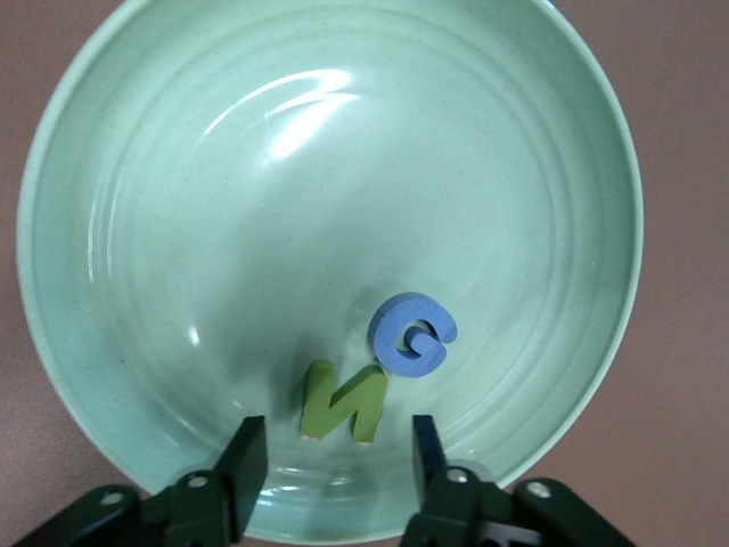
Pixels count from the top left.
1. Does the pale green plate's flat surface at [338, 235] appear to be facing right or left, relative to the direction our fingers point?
Right
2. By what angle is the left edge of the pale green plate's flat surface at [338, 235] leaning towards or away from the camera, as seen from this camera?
7 degrees towards the camera
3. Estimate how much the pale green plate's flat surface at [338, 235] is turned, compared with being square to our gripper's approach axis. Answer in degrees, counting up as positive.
-6
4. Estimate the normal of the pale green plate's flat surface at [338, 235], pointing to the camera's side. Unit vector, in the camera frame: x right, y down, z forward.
x=0.18, y=0.21, z=-0.96
